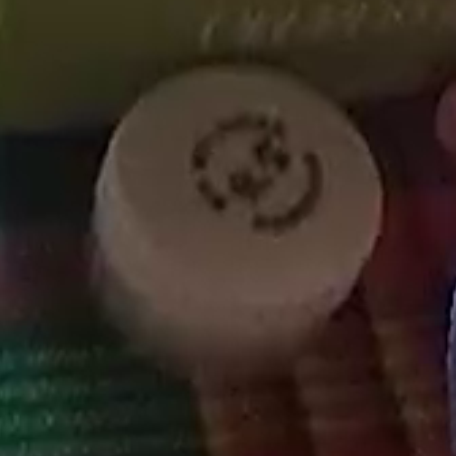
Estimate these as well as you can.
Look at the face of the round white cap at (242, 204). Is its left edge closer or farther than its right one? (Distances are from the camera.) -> closer
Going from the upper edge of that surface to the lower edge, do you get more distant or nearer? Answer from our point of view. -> nearer
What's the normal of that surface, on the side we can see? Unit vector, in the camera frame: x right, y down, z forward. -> [0.26, -0.46, -0.85]
